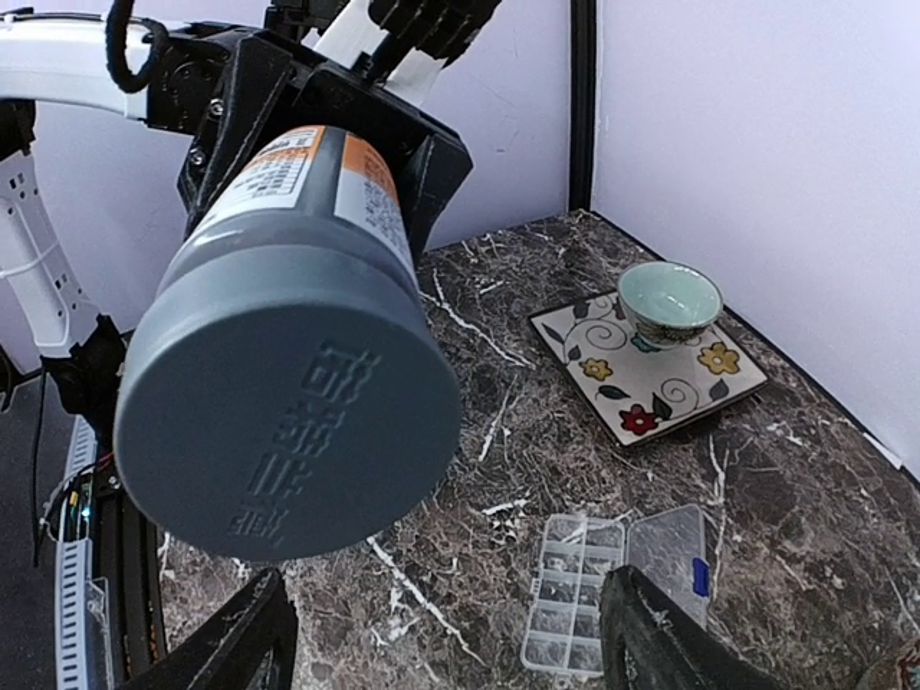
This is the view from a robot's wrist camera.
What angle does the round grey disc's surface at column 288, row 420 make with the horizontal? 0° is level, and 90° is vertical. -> 84 degrees
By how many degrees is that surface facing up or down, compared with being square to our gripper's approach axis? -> 8 degrees down
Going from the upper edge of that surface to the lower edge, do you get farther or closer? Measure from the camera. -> farther
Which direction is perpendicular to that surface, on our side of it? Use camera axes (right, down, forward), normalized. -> x=0.36, y=0.52, z=-0.78
